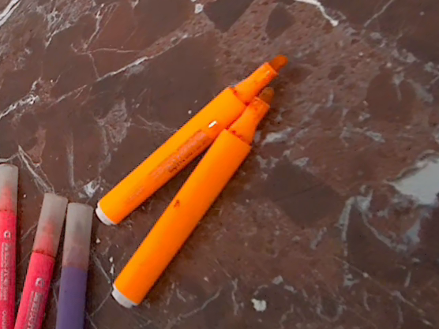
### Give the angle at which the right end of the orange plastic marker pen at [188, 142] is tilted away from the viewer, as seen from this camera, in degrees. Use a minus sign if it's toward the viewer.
-16

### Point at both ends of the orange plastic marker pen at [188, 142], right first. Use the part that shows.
[284, 56] and [100, 220]

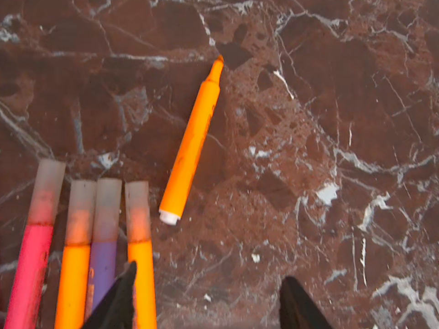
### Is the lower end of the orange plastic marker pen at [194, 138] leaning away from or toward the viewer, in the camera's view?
toward the viewer

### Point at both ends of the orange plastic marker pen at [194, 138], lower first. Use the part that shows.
[166, 223] and [220, 56]

